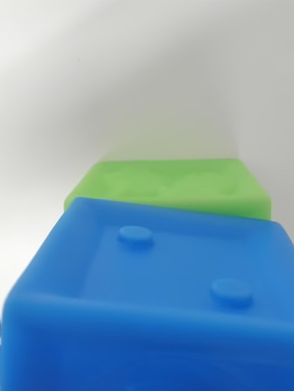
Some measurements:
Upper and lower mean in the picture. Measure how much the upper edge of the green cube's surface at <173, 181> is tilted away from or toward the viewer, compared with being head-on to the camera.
76 deg away.
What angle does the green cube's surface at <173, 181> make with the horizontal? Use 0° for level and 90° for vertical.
89 deg.
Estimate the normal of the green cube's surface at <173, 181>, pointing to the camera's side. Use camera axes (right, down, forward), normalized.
(-0.04, -0.96, -0.28)
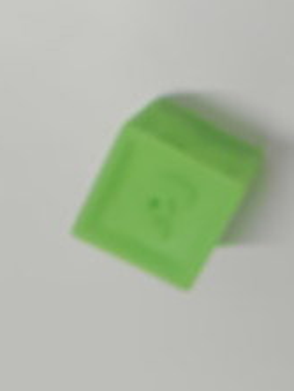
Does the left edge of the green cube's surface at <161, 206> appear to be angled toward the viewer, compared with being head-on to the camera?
Nope.
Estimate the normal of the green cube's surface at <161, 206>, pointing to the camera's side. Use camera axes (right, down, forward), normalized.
(-0.27, 0.27, -0.92)
